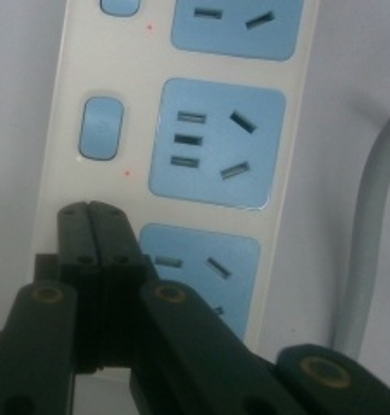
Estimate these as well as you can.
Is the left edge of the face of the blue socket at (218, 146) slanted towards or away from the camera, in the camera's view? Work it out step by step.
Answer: Normal (right, down, forward): [0.25, 0.04, -0.97]
Result: towards
